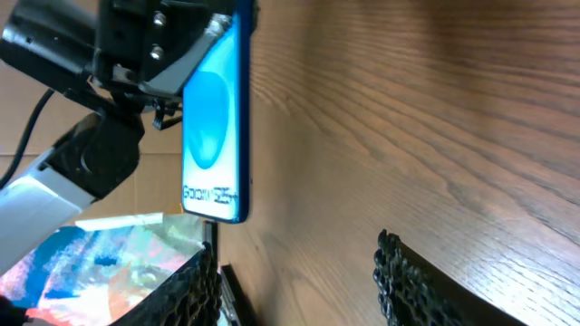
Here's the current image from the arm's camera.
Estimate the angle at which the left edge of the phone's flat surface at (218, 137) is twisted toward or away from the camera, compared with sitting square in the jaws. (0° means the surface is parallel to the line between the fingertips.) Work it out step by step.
Normal (right, down, forward): x=-0.74, y=0.01, z=-0.67
Line between the fingertips: x=1.00, y=0.01, z=0.00
Result: Away from the camera by 48°.
